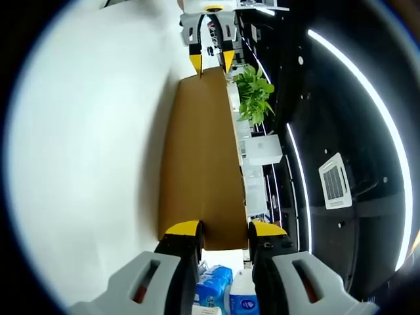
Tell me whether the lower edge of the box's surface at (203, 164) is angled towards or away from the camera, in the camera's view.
Towards.
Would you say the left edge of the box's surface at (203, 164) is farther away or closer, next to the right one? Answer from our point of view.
Farther away.
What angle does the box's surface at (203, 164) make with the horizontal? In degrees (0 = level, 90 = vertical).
87 deg.
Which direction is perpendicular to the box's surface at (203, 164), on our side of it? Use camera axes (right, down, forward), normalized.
x=-0.34, y=-0.43, z=-0.84
